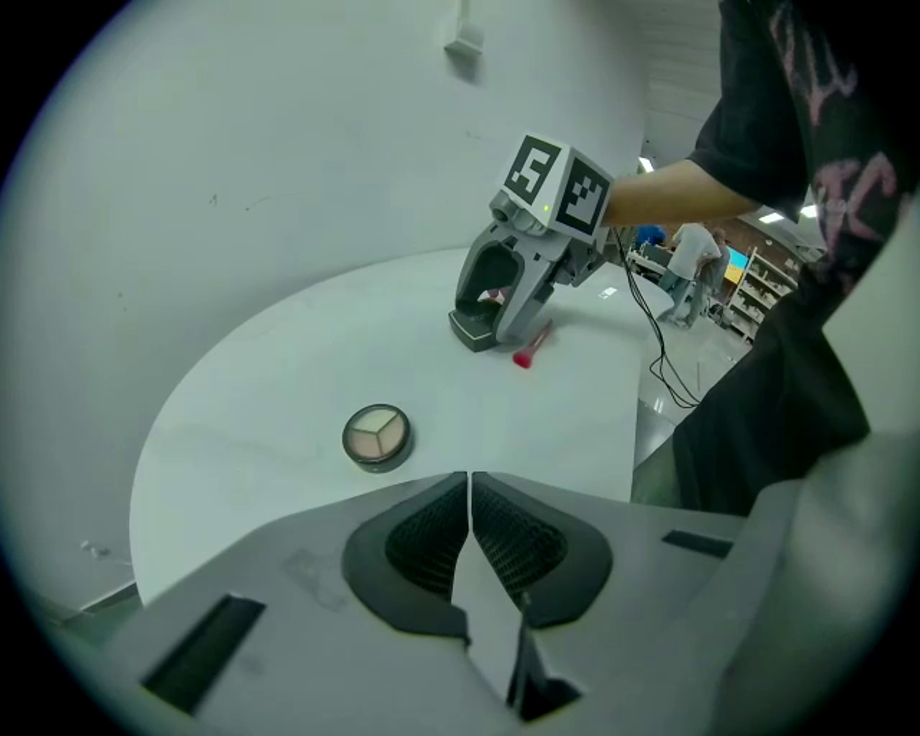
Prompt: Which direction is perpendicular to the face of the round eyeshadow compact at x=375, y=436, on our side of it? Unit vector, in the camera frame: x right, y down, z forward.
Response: [0.05, -0.71, -0.71]

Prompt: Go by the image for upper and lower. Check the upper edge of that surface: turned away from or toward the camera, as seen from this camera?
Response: away

